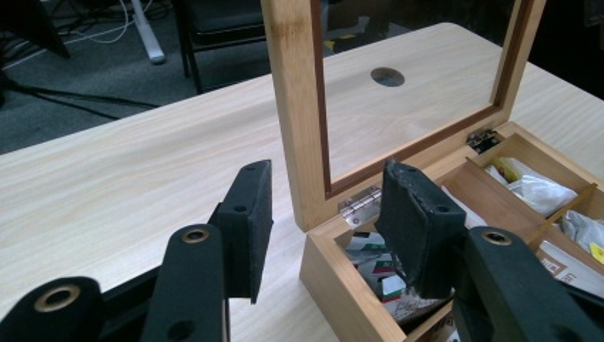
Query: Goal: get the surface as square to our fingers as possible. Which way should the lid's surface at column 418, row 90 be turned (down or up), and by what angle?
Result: Turn it 7° up.
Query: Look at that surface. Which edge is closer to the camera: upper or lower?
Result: Upper.
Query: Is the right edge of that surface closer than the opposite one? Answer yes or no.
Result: No.
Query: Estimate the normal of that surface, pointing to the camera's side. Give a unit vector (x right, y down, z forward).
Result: [0.52, 0.36, -0.78]
